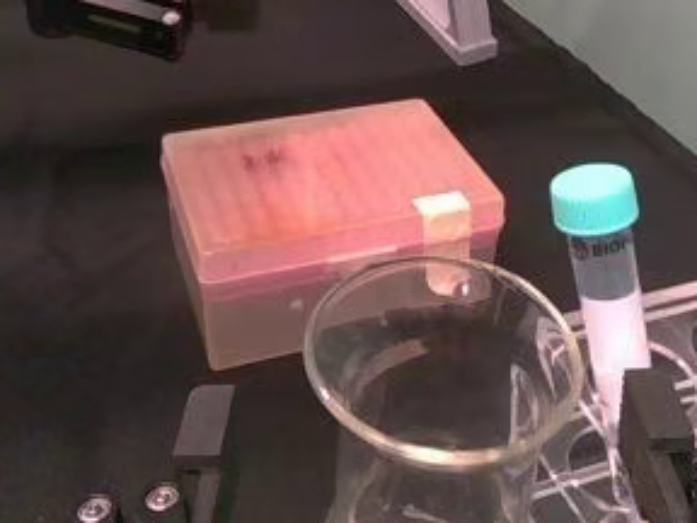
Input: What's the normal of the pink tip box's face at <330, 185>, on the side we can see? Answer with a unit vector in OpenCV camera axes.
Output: (0.05, -0.76, -0.65)
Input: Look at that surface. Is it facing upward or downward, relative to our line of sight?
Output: up
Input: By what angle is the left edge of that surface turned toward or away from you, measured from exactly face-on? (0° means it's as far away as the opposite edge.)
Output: 3 degrees toward
